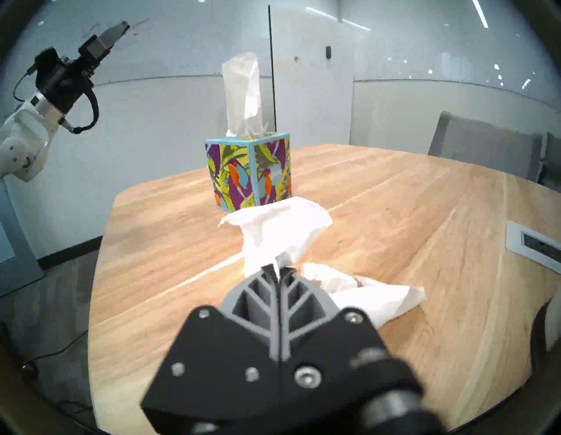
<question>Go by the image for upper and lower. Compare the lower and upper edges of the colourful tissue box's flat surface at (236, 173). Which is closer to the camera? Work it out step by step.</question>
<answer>Normal (right, down, forward): x=-0.54, y=0.41, z=-0.74
Result: The upper edge</answer>
